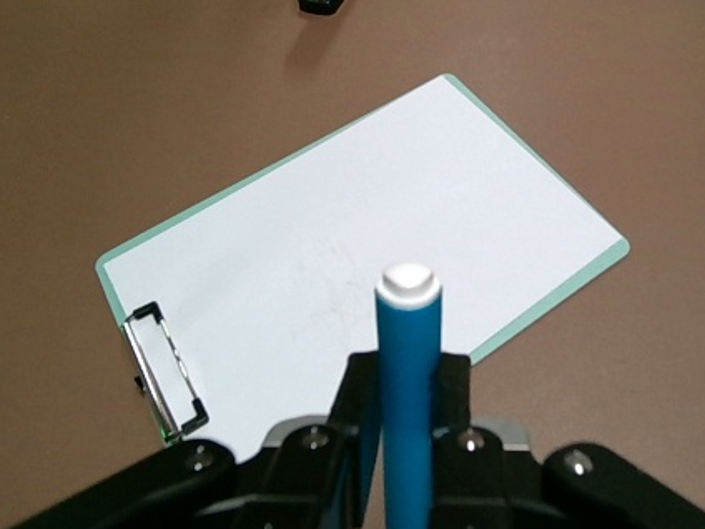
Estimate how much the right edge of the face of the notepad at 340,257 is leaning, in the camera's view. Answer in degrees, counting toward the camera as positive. 13
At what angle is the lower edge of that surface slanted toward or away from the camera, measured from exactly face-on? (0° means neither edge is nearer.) Toward the camera by 32 deg
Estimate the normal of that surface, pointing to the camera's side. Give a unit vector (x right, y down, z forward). (-0.18, -0.51, -0.84)
